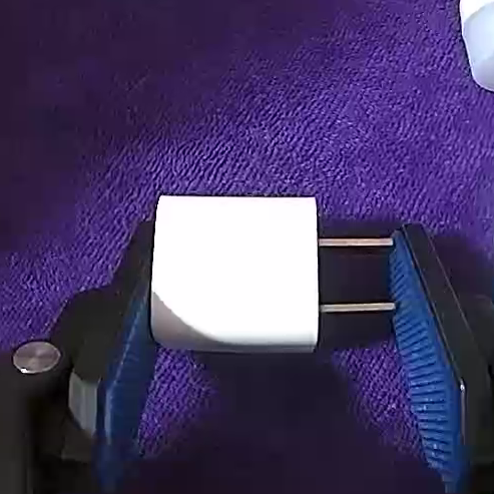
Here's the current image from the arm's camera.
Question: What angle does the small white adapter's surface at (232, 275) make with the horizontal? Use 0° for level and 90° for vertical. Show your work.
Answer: Normal (right, down, forward): (-0.07, -0.26, -0.96)
Up: (-0.06, -0.25, -0.97)
Result: 1 deg

